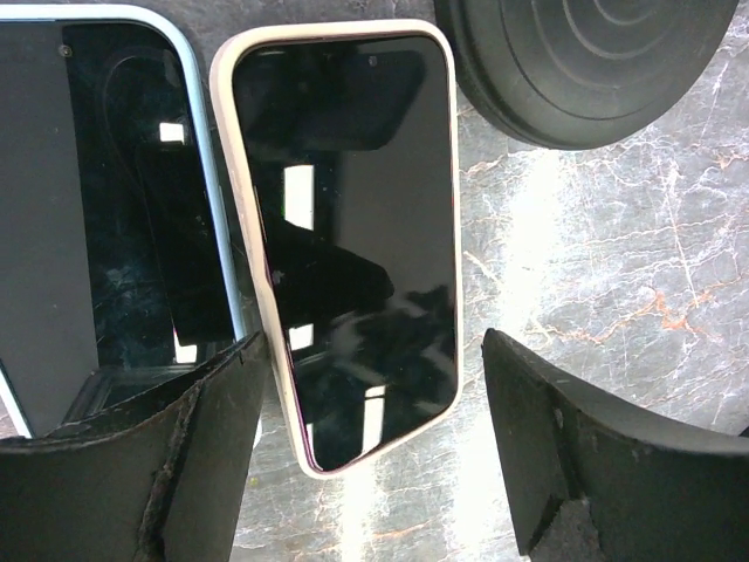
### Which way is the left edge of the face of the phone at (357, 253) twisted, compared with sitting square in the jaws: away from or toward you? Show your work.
Normal (right, down, forward): x=0.43, y=0.29, z=-0.85
Line between the fingertips: x=1.00, y=-0.01, z=-0.02
Result: Toward

